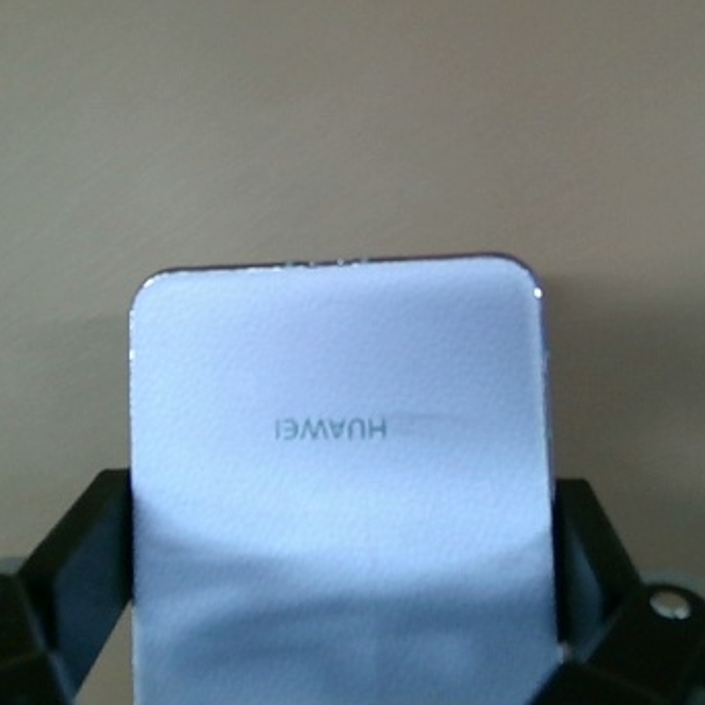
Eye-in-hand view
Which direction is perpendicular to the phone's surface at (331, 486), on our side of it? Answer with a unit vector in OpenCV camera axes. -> [-0.12, 0.05, -0.99]
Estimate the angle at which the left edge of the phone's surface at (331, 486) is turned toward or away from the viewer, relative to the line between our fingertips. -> Away from the viewer by 3 degrees.
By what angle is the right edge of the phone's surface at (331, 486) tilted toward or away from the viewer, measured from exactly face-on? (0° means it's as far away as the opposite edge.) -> Toward the viewer by 8 degrees.
